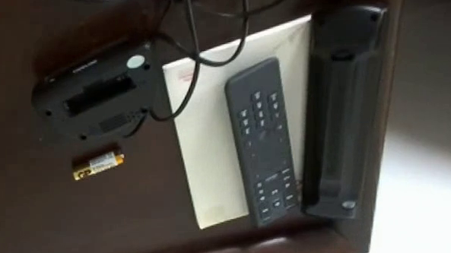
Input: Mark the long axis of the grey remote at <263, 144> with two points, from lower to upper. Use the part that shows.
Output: <276, 223> and <250, 63>
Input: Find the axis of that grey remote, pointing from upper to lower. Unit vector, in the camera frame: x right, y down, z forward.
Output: [0.19, 0.78, 0.59]
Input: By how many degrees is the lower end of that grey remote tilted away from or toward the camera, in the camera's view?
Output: 40 degrees away
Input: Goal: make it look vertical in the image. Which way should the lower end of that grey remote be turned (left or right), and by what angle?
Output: turn it 9 degrees left
